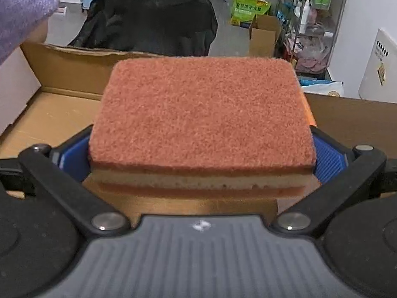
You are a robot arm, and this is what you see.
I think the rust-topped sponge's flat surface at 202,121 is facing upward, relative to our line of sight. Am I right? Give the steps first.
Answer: Normal (right, down, forward): (0.03, -0.55, -0.83)
Result: yes
